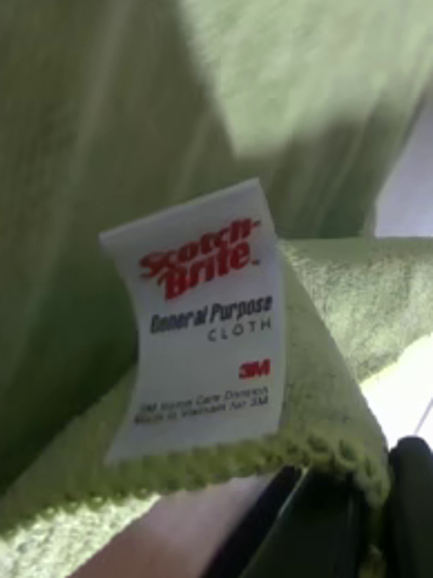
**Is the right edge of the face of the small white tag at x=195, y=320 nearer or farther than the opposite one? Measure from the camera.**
nearer

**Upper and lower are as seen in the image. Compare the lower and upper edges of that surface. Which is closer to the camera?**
lower

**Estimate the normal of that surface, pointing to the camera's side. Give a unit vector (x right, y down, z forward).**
(-0.38, -0.57, -0.72)

